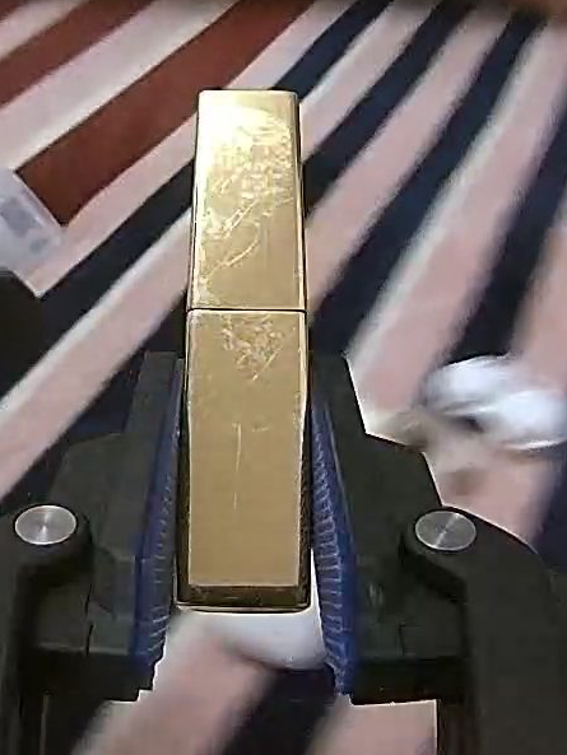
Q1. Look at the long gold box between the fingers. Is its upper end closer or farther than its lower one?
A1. farther

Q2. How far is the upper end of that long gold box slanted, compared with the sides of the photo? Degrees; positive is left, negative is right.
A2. -2

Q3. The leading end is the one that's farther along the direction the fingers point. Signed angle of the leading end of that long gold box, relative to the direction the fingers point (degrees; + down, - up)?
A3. -41

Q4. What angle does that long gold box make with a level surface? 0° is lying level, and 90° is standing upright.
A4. 19 degrees

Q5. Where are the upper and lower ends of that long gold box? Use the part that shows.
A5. (257,89) and (237,611)

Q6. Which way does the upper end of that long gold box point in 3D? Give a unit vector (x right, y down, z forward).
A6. [0.02, -0.94, 0.34]

